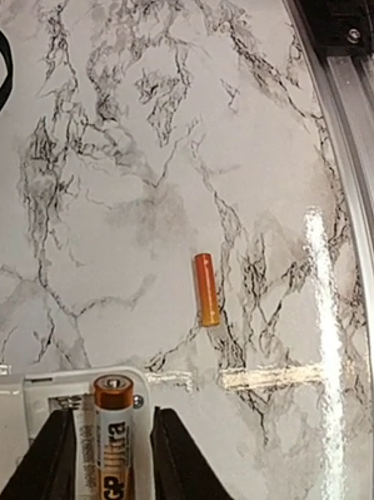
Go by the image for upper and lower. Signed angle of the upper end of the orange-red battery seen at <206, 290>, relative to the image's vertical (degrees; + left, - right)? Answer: 7
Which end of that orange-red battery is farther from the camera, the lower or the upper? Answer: Upper
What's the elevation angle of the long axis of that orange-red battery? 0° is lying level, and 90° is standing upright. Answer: 1 degree
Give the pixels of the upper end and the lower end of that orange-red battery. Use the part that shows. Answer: <202, 253> and <211, 326>
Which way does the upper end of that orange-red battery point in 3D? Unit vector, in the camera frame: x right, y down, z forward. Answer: x=-0.12, y=-0.95, z=0.29
